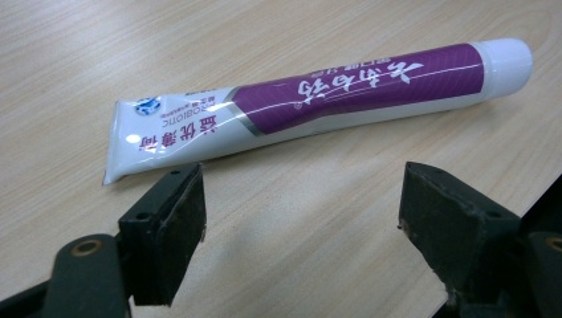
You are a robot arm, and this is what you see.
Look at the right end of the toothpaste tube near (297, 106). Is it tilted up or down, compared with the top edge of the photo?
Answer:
Up
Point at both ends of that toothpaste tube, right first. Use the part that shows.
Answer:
(531, 61) and (92, 146)
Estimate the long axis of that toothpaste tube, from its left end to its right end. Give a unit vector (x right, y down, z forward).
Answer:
x=0.98, y=-0.18, z=-0.08
